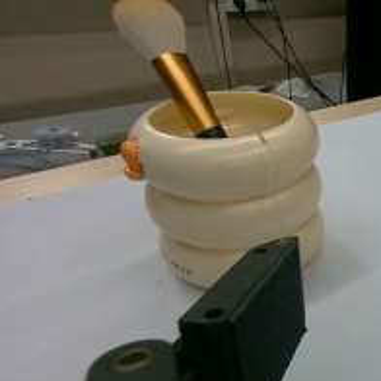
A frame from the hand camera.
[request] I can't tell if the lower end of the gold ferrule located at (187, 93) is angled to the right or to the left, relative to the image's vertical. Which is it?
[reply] Right.
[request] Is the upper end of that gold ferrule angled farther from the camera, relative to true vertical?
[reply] Yes.
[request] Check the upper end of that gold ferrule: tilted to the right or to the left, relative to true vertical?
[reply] Left.
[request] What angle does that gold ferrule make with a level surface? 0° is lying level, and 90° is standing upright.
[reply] 56°.
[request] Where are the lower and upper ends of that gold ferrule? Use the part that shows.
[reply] (207, 129) and (166, 53)
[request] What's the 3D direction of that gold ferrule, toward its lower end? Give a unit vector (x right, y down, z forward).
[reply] x=0.45, y=0.89, z=-0.06
